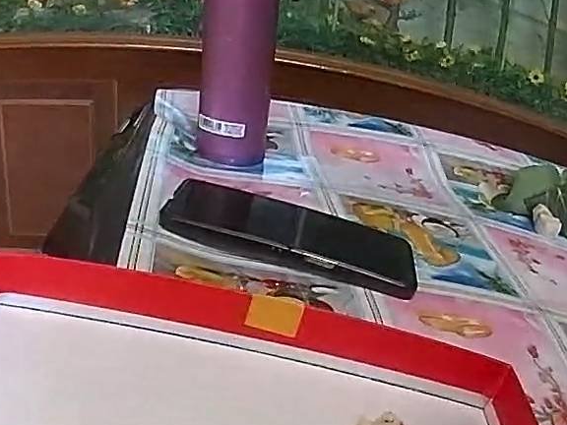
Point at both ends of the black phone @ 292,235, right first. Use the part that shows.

420,276 and 161,203

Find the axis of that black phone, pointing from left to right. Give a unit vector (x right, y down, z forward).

[0.97, 0.24, -0.01]

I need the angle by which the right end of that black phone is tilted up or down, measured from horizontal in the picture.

Down by 16 degrees

